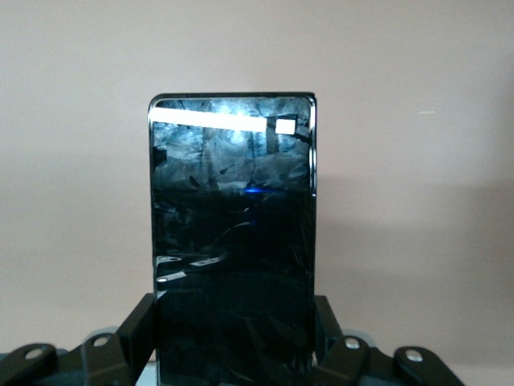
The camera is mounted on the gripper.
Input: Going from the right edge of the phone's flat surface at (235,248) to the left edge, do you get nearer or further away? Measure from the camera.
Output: further away
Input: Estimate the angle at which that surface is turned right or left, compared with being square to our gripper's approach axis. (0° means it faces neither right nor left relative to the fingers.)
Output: 4° left
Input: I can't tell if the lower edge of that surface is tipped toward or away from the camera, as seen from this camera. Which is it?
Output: away
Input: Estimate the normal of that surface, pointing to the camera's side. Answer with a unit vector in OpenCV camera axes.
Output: (-0.07, 0.09, -0.99)
